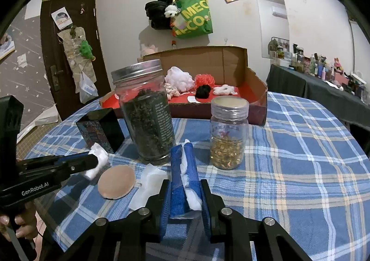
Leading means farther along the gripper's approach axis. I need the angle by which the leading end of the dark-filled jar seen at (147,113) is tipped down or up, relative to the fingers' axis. 69° down
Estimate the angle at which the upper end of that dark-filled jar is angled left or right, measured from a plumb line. 1° right
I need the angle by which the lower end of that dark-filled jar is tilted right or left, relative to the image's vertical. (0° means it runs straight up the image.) 14° right
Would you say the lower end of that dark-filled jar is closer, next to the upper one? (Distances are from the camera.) no
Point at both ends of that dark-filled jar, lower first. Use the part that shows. (160,163) and (136,63)
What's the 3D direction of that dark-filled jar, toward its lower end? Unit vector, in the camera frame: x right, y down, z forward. [0.11, 0.87, 0.49]
